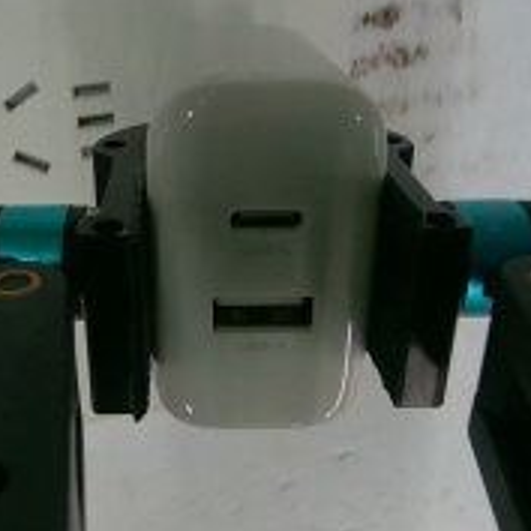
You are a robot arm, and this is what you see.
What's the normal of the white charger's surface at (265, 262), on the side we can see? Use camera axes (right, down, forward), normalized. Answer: x=0.15, y=0.43, z=-0.89
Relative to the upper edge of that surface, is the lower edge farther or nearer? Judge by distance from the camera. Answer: Farther.
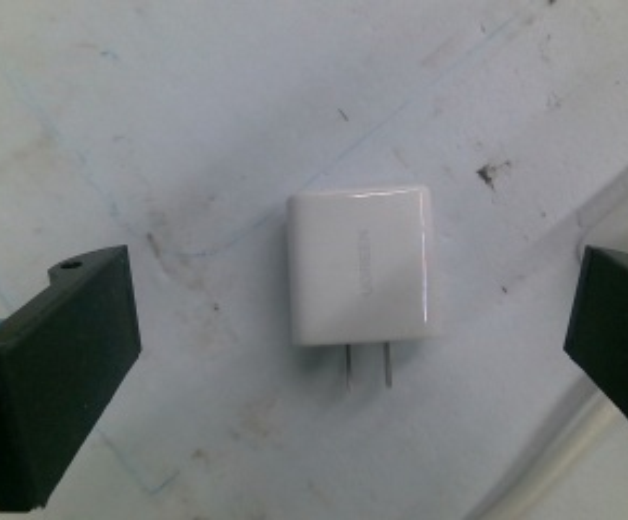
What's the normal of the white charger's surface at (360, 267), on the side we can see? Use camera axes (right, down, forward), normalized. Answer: x=-0.04, y=-0.09, z=-1.00
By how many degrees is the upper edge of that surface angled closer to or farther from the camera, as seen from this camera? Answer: 4 degrees farther.
